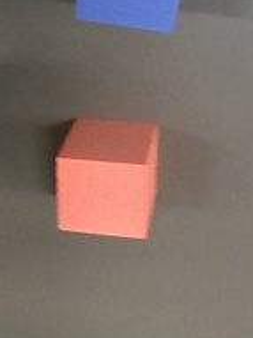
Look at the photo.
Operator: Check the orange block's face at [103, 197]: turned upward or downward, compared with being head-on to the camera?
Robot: downward
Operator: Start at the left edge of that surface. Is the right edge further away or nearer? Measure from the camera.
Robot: nearer
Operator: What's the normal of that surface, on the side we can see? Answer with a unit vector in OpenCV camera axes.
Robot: x=-0.18, y=0.52, z=-0.83
